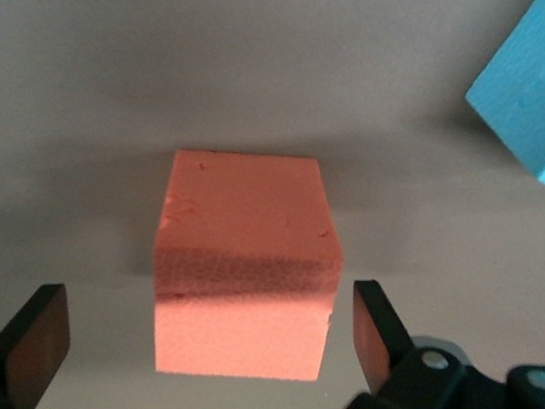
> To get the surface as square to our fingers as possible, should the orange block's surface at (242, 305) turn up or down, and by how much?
turn it 18 degrees up
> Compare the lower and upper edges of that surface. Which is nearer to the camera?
upper
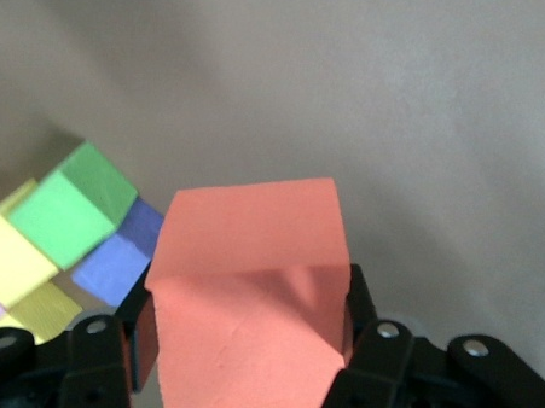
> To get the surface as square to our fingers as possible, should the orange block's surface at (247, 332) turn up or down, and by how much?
turn it 11 degrees up
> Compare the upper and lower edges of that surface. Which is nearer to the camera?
upper
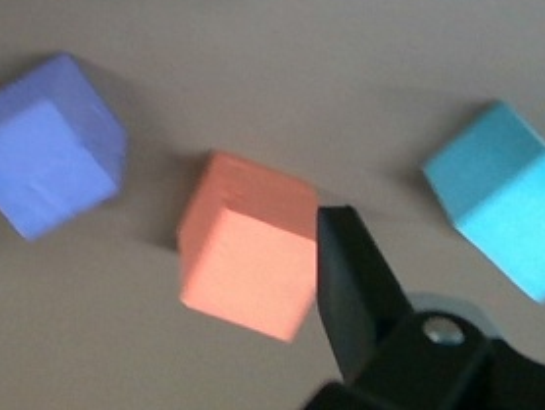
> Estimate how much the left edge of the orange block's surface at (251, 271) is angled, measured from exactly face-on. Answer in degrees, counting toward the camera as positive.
4
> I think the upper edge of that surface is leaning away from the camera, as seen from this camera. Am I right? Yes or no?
no
